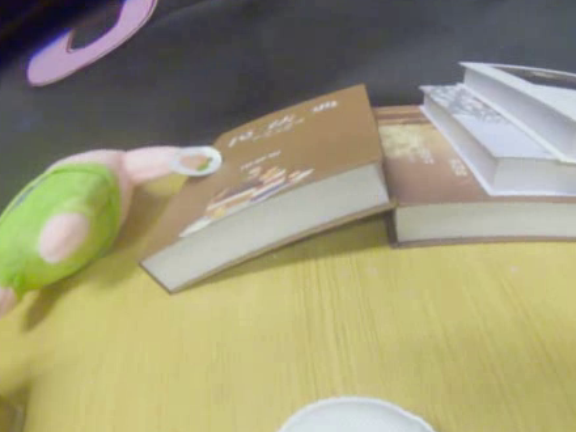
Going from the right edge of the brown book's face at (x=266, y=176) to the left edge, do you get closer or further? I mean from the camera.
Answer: further
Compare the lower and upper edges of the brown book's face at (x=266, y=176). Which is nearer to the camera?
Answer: lower
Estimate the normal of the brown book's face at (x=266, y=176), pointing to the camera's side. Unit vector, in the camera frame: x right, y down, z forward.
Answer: (-0.43, -0.77, -0.47)
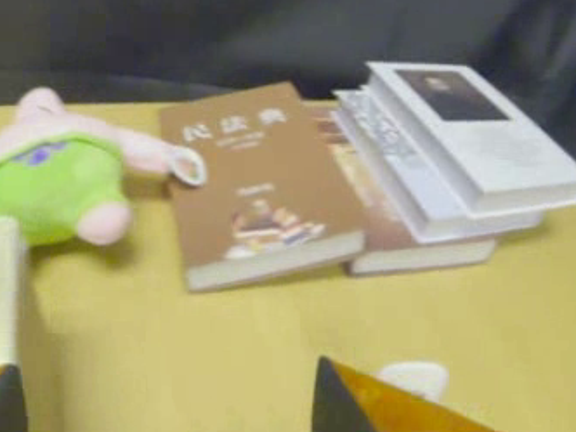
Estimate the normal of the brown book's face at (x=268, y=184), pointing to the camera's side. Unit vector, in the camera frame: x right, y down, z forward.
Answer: (-0.05, -0.69, -0.72)
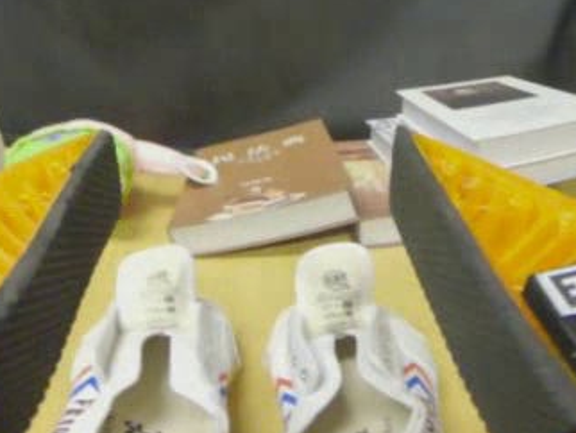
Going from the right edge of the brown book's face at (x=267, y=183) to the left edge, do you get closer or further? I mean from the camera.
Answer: further
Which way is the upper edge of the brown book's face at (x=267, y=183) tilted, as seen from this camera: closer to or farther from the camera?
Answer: farther
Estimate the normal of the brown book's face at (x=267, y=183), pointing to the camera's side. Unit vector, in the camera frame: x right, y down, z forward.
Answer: (-0.28, -0.85, -0.45)
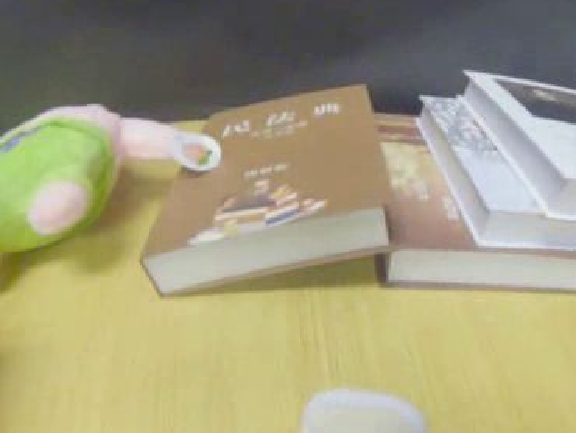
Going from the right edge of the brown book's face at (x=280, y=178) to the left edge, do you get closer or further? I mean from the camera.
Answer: further
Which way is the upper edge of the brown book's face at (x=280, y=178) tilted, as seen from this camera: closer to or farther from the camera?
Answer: farther
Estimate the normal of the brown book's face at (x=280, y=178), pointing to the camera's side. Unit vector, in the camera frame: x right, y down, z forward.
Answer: (-0.22, -0.81, -0.54)
